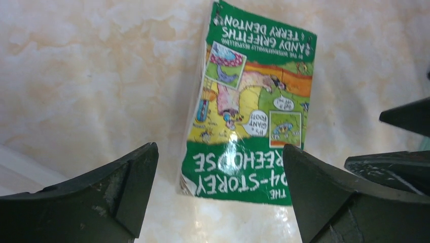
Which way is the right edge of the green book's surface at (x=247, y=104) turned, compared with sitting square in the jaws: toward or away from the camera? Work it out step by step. Normal (right, down, forward): x=0.26, y=-0.07, z=-0.96
Line between the fingertips: x=1.00, y=0.00, z=-0.02
Result: away from the camera
